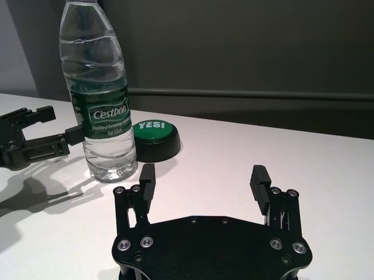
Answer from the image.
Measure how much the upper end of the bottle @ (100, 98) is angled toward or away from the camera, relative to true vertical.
0°.
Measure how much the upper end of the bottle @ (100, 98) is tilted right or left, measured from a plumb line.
1° right.
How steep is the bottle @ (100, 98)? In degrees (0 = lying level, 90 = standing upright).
89°.
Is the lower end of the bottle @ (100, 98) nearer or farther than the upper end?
Farther.
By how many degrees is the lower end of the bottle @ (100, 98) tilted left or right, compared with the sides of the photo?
11° right.
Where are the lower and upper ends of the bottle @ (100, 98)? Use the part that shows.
(117, 181) and (81, 0)
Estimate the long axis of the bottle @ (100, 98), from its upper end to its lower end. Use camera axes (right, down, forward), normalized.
[0.00, 0.86, 0.51]
